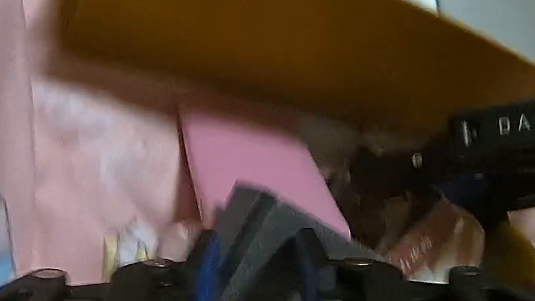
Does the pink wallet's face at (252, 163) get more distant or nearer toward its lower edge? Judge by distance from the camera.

nearer

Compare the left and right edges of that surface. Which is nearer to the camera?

the left edge

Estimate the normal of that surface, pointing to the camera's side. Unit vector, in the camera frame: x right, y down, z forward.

x=0.43, y=-0.64, z=-0.64

